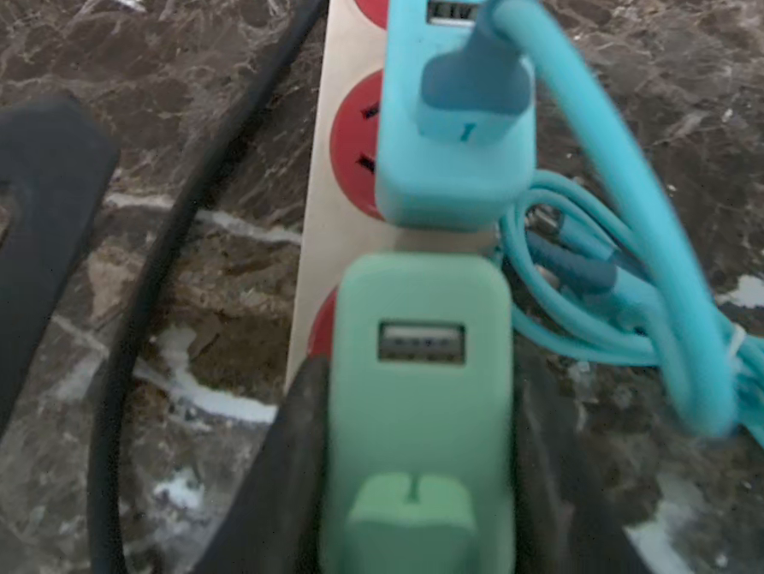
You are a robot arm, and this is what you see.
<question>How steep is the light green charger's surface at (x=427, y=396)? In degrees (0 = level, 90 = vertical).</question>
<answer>9 degrees</answer>
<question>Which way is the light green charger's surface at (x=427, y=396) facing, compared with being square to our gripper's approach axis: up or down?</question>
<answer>up</answer>
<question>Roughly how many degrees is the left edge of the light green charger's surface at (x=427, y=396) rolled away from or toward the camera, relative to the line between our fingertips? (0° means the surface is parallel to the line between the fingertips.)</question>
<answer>toward by 1 degree</answer>
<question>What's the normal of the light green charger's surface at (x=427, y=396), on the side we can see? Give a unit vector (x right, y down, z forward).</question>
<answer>(-0.05, 0.07, -1.00)</answer>
